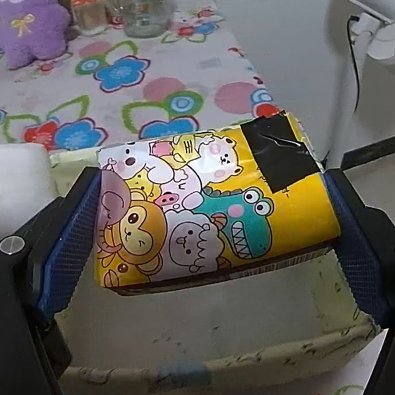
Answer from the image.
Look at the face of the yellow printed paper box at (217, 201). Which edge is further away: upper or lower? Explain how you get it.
Normal (right, down, forward): x=-0.16, y=-0.45, z=-0.88
Result: upper

